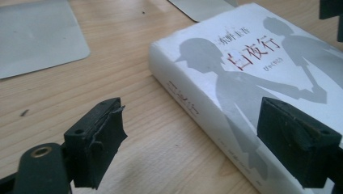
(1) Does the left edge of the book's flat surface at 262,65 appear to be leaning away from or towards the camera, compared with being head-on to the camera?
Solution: Towards.
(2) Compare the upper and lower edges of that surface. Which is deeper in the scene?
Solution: The upper edge.
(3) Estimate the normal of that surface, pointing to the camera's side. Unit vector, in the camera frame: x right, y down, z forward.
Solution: x=0.07, y=-0.56, z=-0.82
